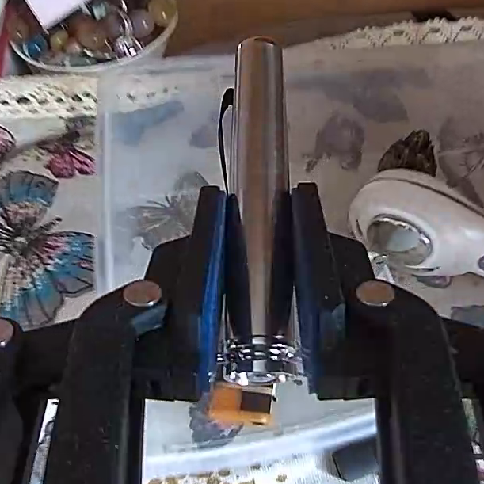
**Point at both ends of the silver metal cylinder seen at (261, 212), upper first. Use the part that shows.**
(260, 38) and (263, 384)

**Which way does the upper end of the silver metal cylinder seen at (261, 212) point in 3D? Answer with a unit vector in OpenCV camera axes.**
x=0.02, y=-0.88, z=0.48

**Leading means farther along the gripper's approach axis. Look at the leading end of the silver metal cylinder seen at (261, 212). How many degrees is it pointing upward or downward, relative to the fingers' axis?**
Upward by 27 degrees

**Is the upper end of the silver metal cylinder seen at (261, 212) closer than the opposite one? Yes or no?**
No

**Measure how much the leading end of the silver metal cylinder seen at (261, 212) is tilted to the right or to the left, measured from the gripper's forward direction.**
0 degrees

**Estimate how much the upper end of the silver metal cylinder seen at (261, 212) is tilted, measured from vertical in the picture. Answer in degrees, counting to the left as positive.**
0

